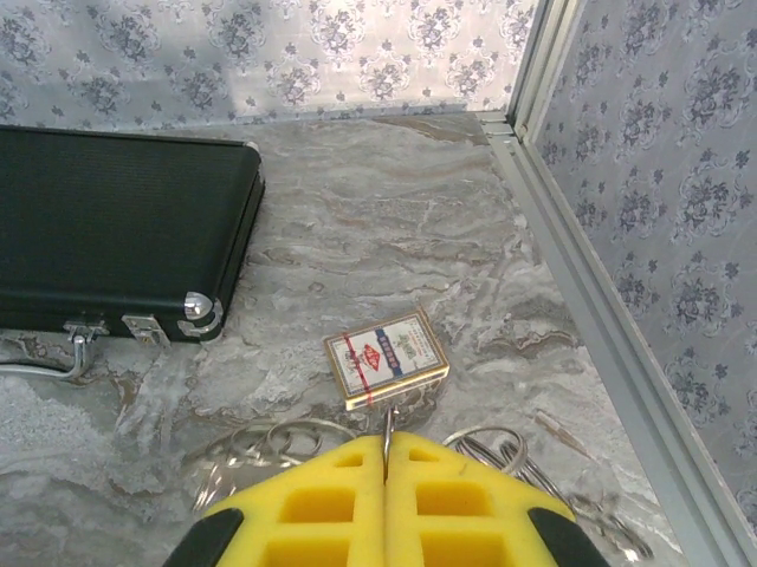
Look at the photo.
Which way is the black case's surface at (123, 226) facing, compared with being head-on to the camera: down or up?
Up.
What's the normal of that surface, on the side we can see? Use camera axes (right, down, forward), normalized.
(0.05, -0.59, -0.81)
